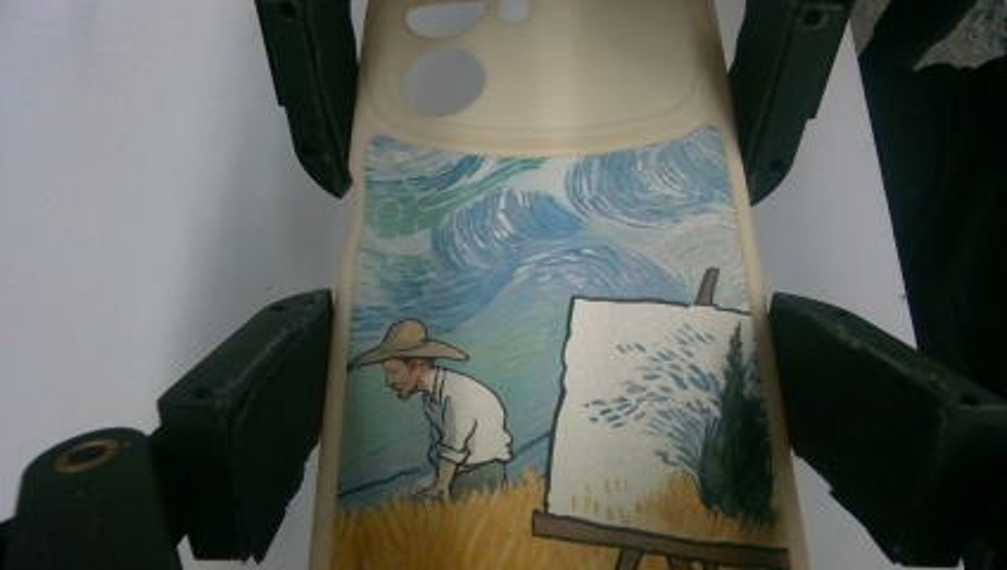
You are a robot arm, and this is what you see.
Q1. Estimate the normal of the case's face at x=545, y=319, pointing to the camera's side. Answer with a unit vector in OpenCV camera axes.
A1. (0.01, -0.32, -0.95)

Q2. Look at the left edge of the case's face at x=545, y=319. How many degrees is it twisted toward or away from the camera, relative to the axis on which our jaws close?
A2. 1 deg toward

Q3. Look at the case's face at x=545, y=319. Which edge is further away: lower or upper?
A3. Upper

